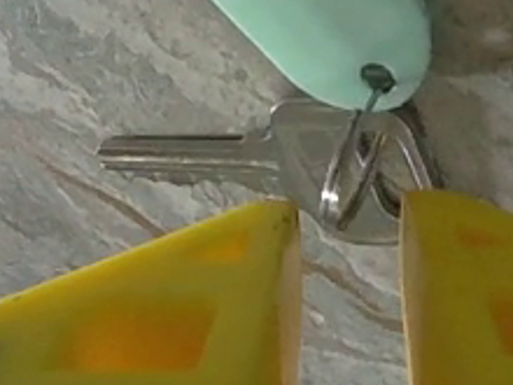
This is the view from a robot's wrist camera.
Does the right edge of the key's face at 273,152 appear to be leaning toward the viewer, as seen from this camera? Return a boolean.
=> true
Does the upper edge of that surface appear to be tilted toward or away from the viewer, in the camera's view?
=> toward the viewer
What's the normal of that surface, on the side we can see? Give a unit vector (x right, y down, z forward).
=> x=-0.41, y=0.72, z=-0.55
